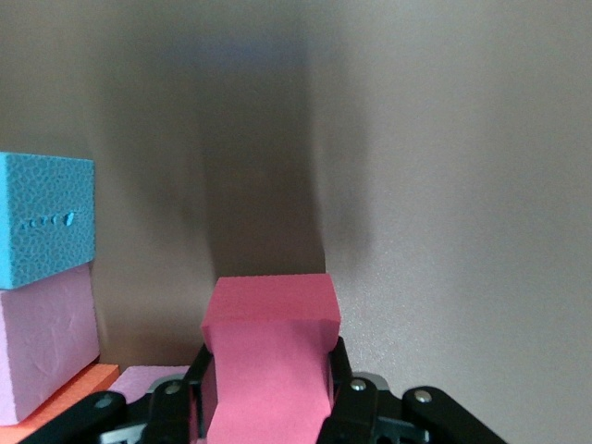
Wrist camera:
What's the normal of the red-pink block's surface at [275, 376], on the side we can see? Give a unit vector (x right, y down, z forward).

(0.02, 0.16, -0.99)

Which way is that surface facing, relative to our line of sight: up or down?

Down.

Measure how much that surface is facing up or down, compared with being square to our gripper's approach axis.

Down by 3°.

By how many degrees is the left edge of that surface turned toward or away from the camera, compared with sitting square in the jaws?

Toward by 1°.

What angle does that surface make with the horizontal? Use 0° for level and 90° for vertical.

4°.

